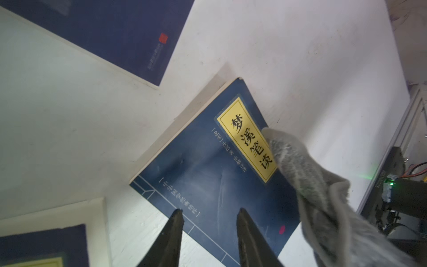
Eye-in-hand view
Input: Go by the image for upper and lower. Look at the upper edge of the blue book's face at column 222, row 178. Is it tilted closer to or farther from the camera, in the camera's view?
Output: Closer
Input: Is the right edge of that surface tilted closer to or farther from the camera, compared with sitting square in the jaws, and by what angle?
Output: 22 degrees farther
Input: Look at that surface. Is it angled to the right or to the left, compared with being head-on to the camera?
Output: Right
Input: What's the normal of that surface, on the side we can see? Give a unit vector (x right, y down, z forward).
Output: [0.38, 0.10, -0.92]
